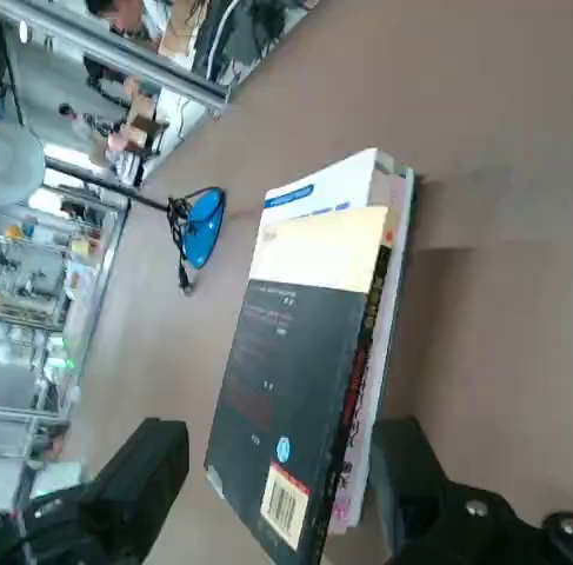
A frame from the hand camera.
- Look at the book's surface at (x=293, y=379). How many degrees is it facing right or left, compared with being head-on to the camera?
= 59 degrees left
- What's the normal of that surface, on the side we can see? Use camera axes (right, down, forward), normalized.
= (-0.85, -0.24, -0.46)
